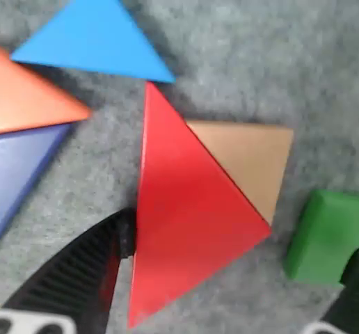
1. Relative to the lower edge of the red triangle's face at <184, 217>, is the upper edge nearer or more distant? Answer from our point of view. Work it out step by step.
Normal (right, down, forward): (0.11, 0.38, -0.92)
Result: nearer
